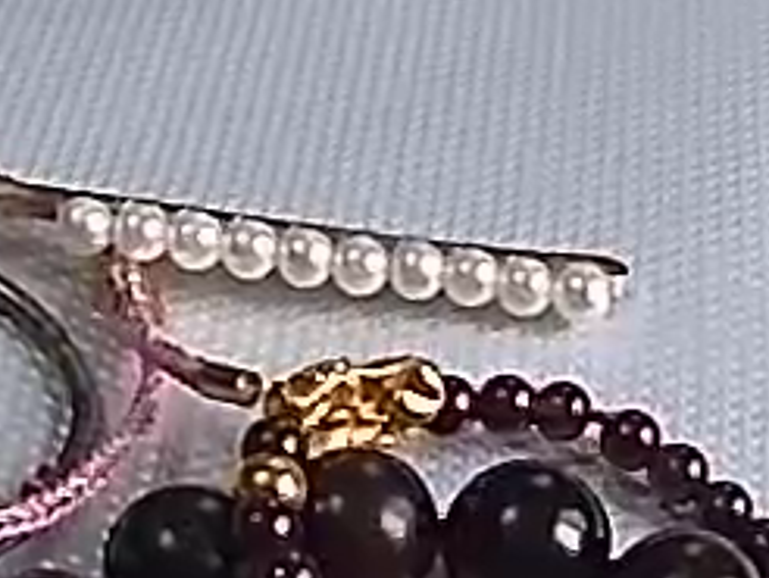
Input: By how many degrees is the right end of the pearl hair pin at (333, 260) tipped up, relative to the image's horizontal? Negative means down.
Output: -8
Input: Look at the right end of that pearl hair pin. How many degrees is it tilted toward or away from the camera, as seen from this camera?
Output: 0 deg.
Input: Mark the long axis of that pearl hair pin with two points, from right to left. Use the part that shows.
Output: (622, 297) and (44, 220)
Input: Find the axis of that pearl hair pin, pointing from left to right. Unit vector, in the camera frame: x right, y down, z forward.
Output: x=0.99, y=0.13, z=0.03
